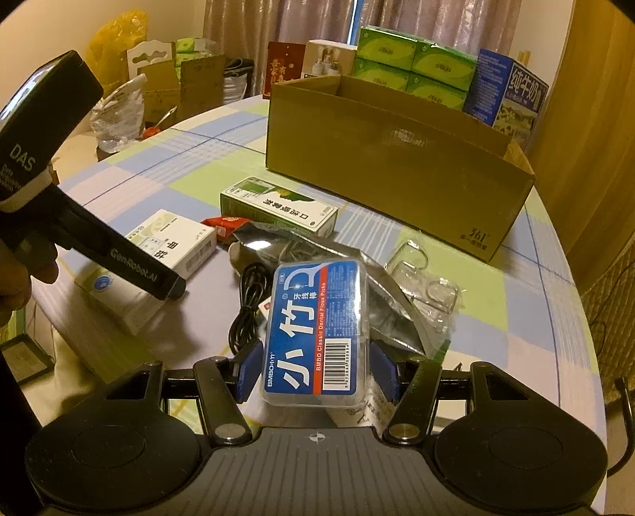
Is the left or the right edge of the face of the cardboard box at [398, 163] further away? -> left
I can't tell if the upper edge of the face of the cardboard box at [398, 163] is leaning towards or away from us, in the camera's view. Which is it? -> towards
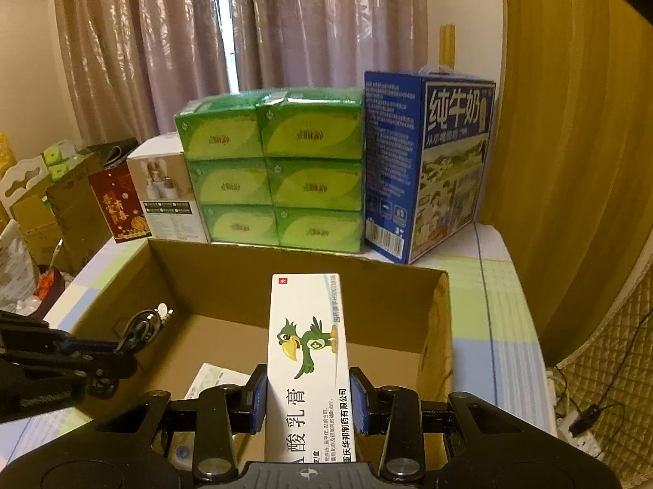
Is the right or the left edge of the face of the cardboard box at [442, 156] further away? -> right
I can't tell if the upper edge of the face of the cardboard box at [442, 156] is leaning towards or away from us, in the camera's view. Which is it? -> towards
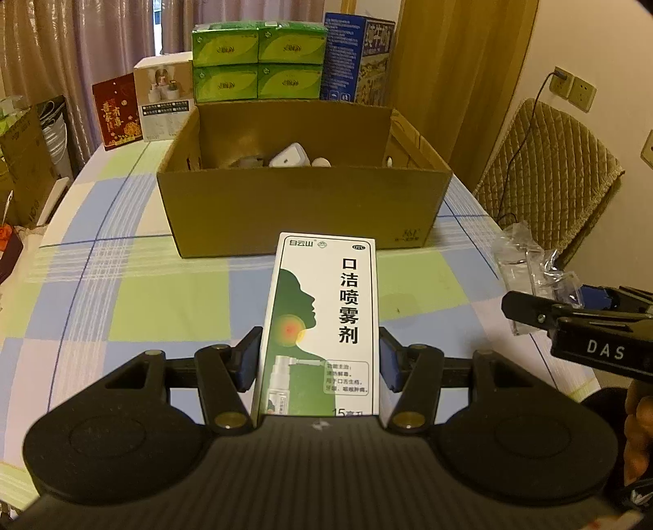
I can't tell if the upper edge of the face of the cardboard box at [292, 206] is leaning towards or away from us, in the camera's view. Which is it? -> towards
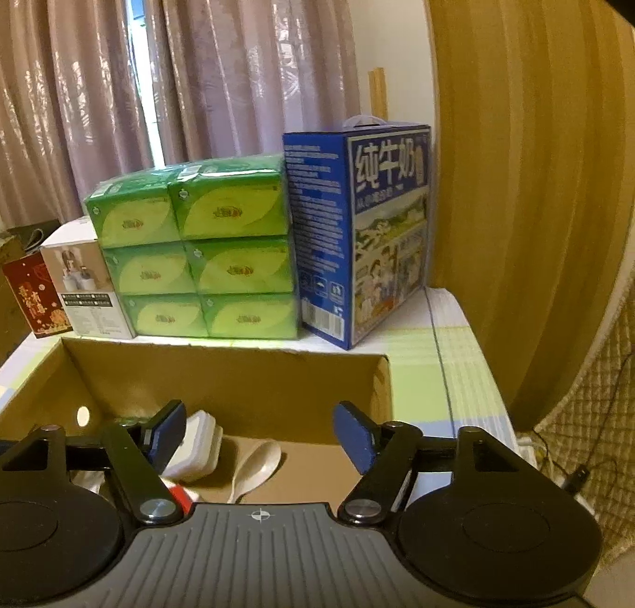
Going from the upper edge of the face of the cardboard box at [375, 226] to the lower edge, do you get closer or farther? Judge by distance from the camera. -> farther
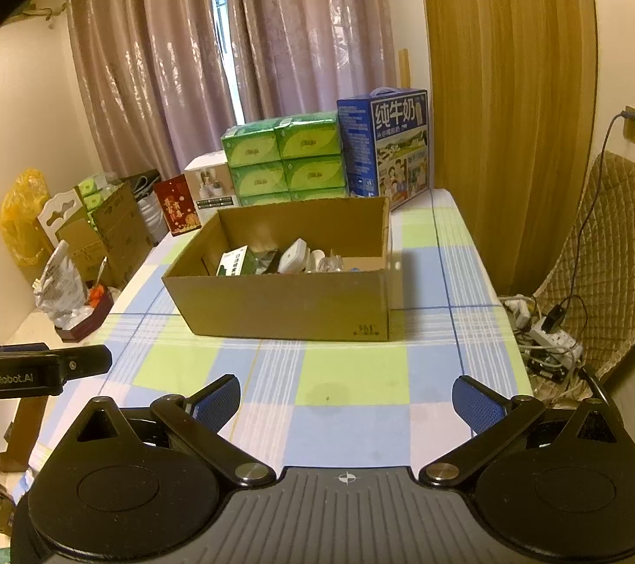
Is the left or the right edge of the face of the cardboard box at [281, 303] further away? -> left
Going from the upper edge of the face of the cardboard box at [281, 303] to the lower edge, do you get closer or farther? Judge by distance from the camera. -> farther
